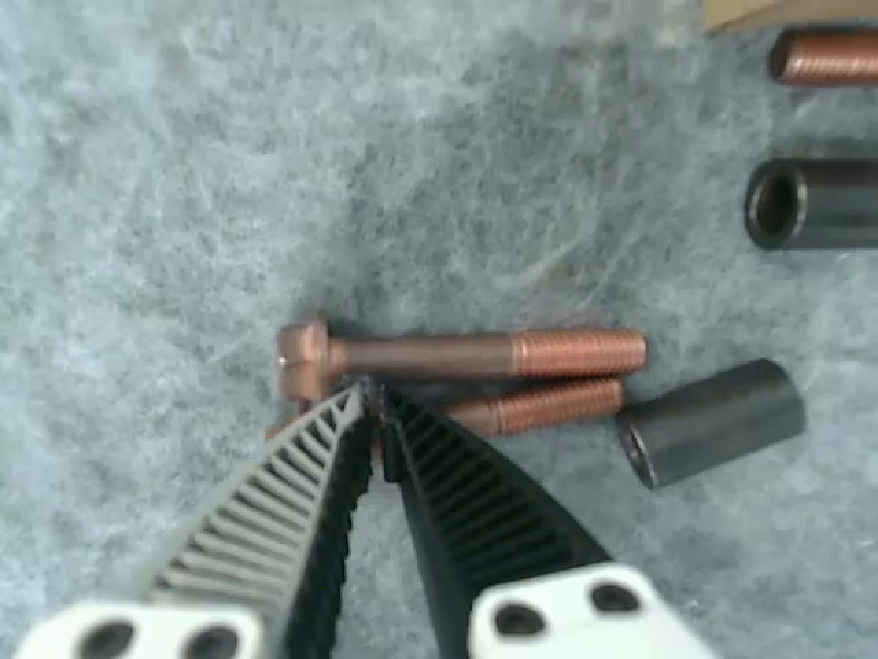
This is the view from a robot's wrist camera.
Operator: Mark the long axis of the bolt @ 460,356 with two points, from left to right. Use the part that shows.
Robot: 278,361 and 646,351
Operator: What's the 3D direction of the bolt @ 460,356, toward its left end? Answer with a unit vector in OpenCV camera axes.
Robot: [-0.99, 0.02, -0.10]
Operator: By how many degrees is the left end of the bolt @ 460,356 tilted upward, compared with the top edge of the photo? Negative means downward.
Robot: -2
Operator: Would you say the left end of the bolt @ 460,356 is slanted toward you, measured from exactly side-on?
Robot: yes
